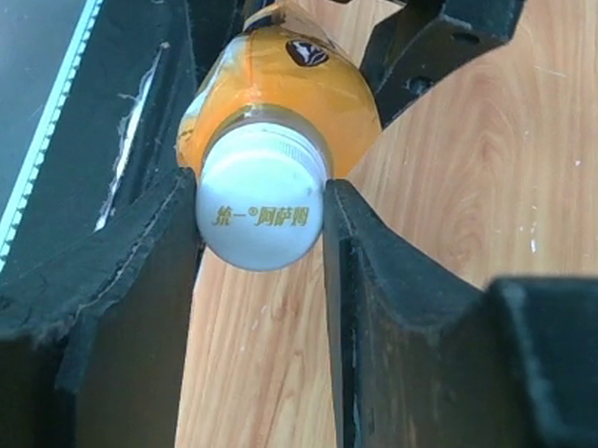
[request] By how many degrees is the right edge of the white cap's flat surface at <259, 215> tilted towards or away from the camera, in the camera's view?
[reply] 1 degree away from the camera
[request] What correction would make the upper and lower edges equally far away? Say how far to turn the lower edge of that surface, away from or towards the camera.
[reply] turn it 26 degrees towards the camera
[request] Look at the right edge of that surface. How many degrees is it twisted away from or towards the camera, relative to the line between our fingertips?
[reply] 4 degrees away from the camera
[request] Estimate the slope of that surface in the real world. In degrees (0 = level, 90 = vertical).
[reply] 38 degrees
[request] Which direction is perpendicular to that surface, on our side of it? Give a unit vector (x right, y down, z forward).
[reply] (0.08, 0.45, -0.89)
